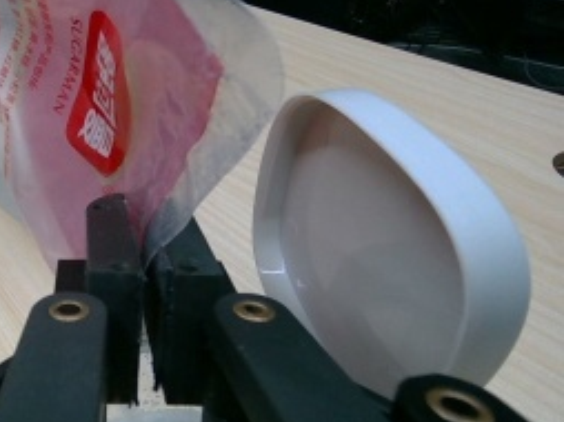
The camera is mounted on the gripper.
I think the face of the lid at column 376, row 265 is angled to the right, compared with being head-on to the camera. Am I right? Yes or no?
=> no
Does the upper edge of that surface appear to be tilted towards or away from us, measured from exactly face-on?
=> towards
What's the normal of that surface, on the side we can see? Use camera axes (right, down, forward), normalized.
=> x=-0.91, y=0.10, z=-0.39
